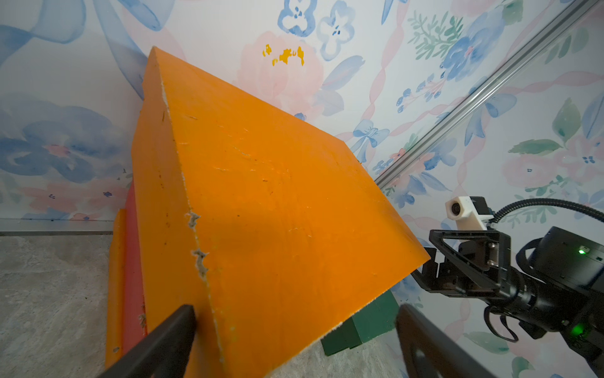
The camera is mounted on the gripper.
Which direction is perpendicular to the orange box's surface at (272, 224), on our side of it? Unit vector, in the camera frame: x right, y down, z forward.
(0.61, -0.64, -0.47)
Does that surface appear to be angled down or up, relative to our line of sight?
Up.
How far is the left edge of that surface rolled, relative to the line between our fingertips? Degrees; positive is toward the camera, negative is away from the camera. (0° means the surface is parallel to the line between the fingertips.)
37
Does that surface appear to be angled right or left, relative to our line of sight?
Right.
